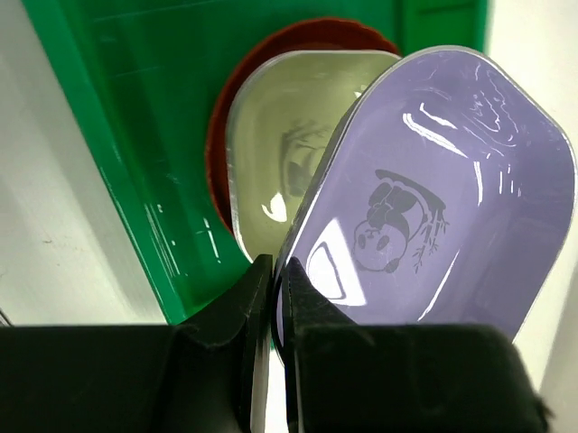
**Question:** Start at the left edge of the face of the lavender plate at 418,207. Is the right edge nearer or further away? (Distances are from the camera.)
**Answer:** further away

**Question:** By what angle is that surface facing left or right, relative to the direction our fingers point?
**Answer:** right by 18 deg

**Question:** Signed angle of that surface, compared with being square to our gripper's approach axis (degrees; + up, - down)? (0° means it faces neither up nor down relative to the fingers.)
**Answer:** 36

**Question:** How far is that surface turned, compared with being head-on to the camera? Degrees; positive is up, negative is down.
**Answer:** -15

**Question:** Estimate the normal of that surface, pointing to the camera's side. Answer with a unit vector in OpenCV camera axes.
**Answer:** (0.24, 0.24, -0.94)

